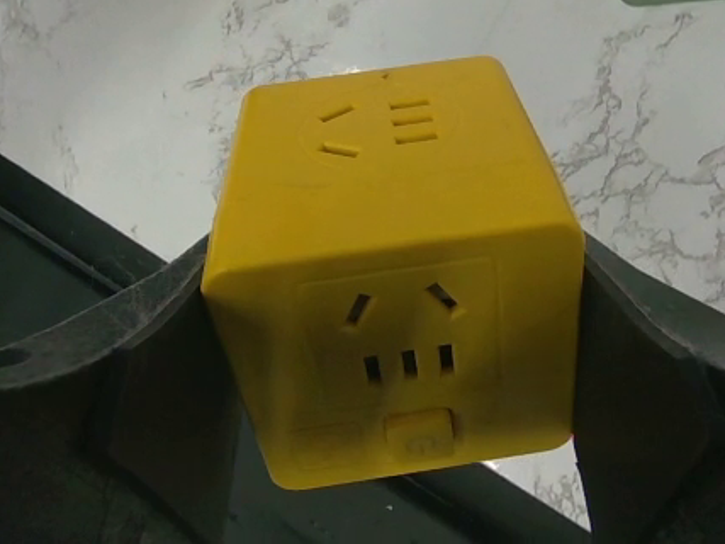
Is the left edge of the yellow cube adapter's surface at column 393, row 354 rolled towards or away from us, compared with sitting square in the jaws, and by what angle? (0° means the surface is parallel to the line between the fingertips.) 6° towards us
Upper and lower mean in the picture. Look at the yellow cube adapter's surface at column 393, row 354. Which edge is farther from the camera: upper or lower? the lower edge
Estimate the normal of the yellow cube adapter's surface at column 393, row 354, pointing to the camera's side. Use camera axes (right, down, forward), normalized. (0.05, 0.62, -0.78)
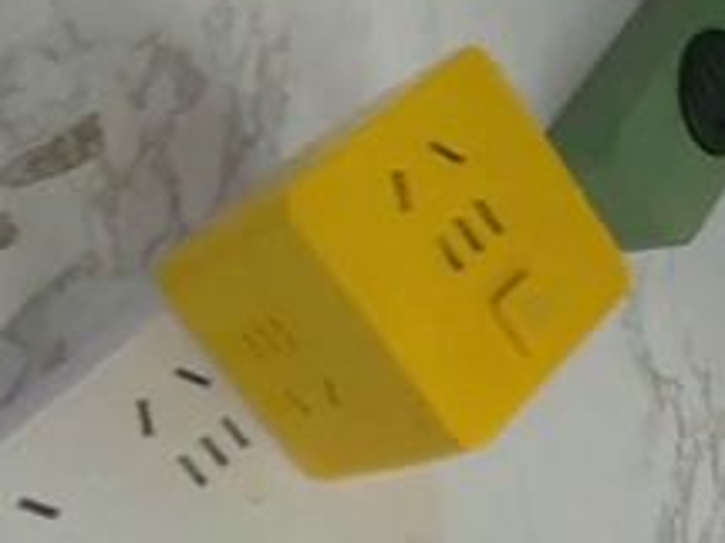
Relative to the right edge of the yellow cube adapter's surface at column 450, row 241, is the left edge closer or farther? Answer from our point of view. closer
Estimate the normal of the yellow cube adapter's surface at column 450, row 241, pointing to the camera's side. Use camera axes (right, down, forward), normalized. (0.49, -0.23, -0.84)
